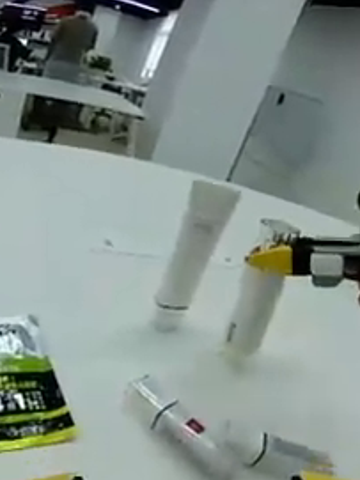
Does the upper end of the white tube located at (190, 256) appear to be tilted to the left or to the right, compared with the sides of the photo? To the right.
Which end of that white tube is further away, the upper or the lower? The lower end.
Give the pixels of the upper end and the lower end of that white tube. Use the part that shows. (220, 183) and (161, 330)
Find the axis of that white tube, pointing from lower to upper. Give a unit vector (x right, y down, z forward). x=0.34, y=-0.89, z=-0.31
